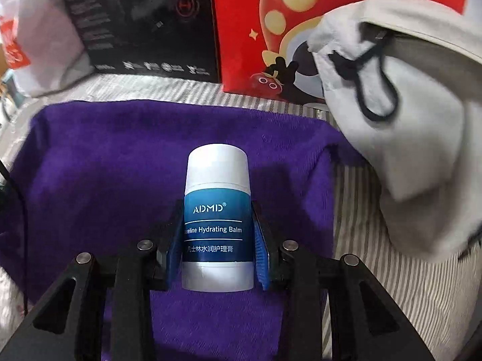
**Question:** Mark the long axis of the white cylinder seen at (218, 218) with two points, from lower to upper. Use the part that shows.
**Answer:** (220, 292) and (216, 144)

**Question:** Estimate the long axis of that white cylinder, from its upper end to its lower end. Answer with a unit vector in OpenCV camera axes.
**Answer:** x=0.07, y=0.93, z=-0.37

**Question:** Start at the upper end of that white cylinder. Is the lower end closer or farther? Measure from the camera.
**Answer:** Closer

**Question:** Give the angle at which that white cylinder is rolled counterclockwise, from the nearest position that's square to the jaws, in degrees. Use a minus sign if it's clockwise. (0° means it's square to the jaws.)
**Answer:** 2

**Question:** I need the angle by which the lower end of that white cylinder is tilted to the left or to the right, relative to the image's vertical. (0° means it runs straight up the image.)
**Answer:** 1° right

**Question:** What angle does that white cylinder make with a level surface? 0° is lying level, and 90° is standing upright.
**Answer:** 4°

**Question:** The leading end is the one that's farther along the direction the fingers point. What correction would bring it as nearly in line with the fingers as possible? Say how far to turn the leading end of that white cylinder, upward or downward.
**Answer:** Turn it 46° down

